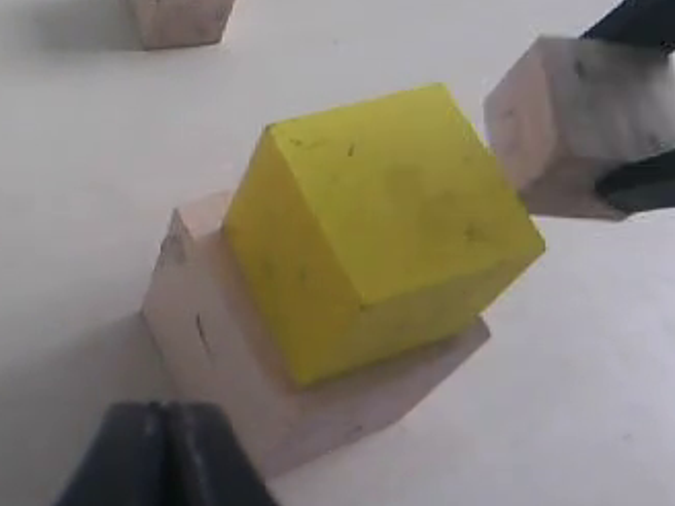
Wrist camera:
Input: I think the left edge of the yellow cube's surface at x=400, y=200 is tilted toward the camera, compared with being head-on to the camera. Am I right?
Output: Yes.
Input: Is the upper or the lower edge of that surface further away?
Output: Upper.
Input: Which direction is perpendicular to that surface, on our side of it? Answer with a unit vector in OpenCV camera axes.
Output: [0.32, -0.47, -0.82]
